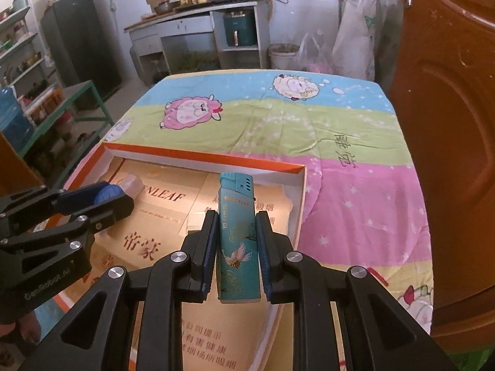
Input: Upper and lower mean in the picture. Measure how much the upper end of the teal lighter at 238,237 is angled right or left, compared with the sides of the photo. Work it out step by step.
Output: Ends: upper 235,171; lower 242,303
Result: 3 degrees left
